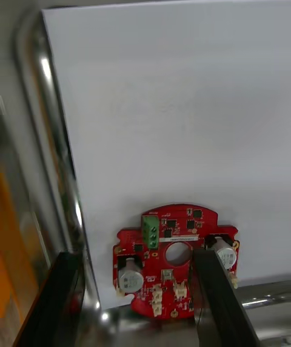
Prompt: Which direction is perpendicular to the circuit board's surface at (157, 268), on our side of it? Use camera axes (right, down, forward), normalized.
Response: (0.13, 0.25, -0.96)

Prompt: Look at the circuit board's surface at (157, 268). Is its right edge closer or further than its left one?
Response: Further

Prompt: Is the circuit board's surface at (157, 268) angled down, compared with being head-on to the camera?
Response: Yes

